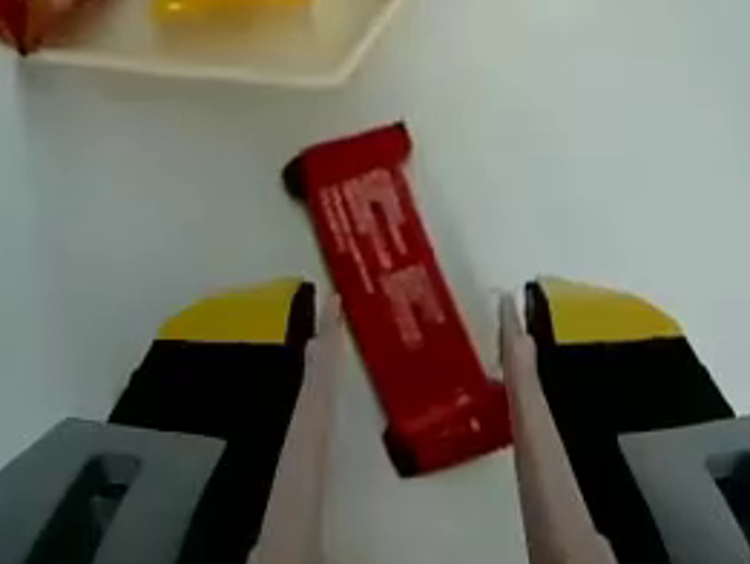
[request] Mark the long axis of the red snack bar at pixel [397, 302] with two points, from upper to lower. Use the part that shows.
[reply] [335, 139] and [465, 461]
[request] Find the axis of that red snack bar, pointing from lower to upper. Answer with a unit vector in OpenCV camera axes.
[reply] [-0.35, -0.94, 0.00]
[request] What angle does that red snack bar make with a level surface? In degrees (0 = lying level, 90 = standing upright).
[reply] 1°
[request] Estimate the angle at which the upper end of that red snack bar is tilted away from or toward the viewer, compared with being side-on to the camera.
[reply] toward by 3°
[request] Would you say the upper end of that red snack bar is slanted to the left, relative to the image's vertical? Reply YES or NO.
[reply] YES
